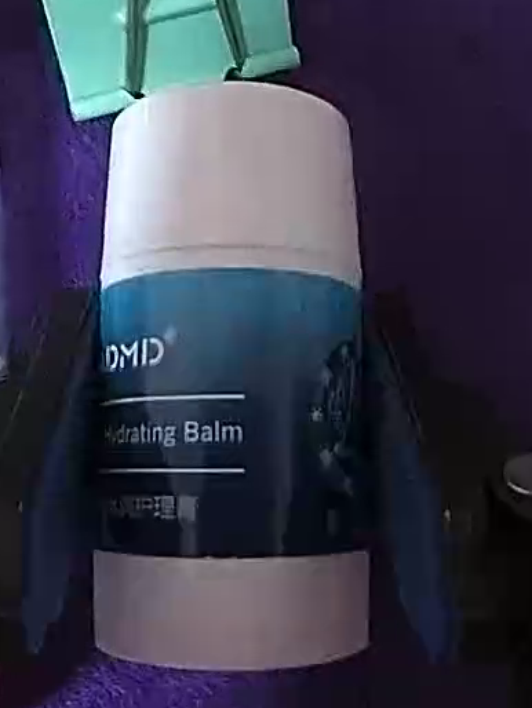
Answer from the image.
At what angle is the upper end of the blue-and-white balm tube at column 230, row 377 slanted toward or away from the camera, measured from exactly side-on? 8° away
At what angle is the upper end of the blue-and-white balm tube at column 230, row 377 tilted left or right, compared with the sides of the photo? 0°
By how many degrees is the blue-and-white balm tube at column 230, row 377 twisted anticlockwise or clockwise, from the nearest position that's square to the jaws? 0°
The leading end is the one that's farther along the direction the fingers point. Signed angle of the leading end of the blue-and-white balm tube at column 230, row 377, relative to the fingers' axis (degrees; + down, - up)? -49
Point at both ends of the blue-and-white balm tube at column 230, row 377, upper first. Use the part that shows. column 231, row 81 and column 229, row 670
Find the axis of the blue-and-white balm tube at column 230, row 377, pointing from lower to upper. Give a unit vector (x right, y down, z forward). x=-0.01, y=-0.99, z=0.15
